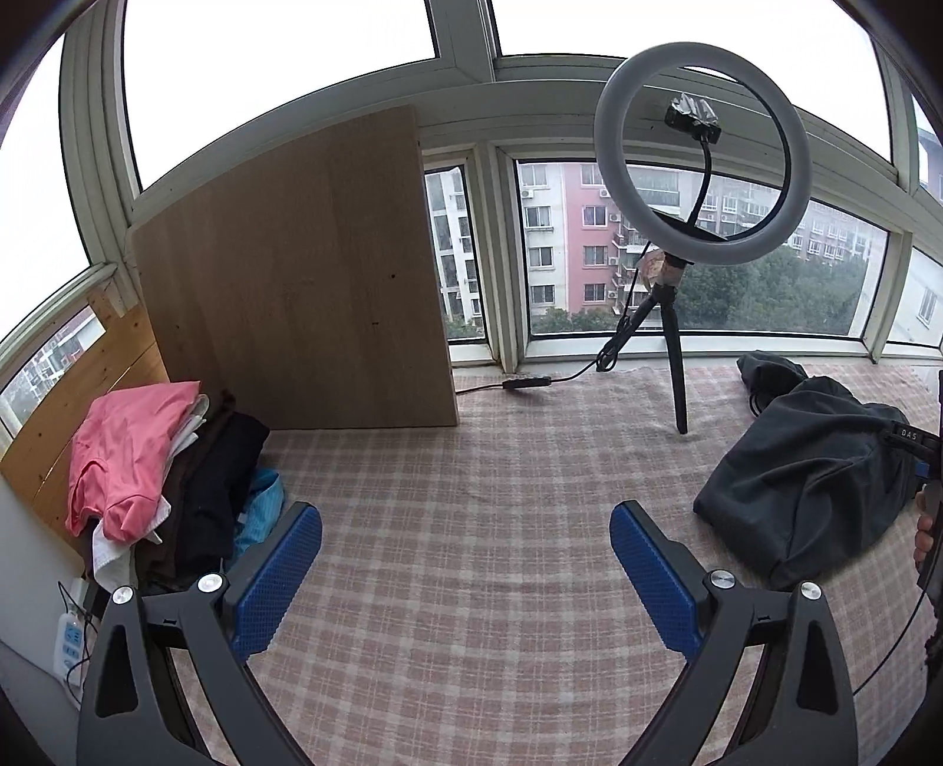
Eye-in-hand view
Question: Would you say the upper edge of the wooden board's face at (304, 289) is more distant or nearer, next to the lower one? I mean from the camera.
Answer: nearer

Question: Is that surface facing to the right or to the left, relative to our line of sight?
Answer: left

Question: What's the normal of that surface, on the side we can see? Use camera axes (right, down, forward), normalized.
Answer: [-0.10, 0.45, -0.89]

